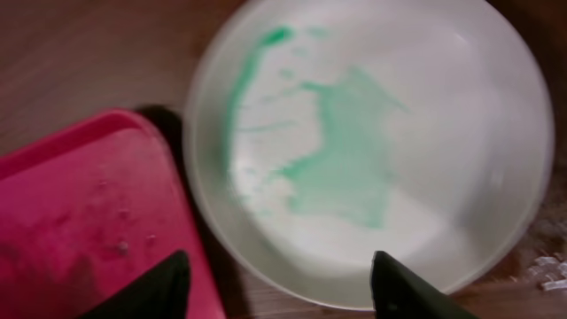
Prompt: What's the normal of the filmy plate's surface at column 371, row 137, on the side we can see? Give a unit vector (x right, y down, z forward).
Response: [-0.29, 0.12, -0.95]

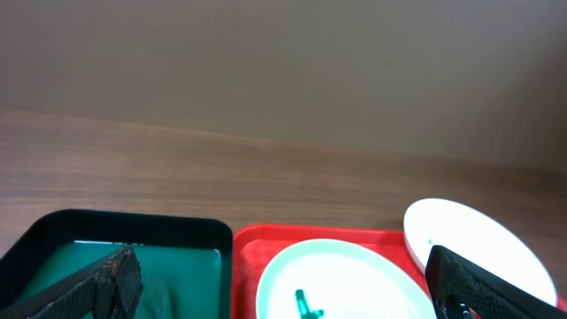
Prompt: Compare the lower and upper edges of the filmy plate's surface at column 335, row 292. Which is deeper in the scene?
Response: The upper edge

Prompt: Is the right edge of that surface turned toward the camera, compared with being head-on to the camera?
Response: Nope

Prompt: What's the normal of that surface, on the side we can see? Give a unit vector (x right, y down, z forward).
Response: [0.21, -0.86, -0.47]

